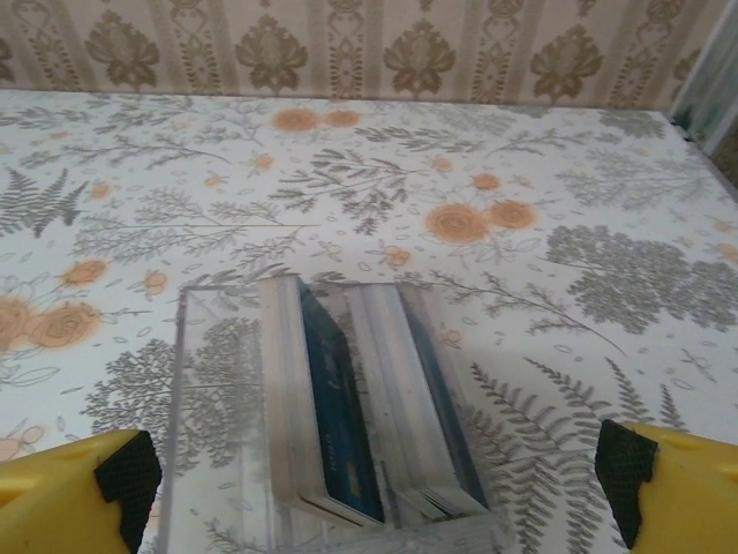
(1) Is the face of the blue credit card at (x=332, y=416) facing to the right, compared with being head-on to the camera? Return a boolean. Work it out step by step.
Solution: Normal (right, down, forward): [0.91, -0.39, -0.17]
Result: True
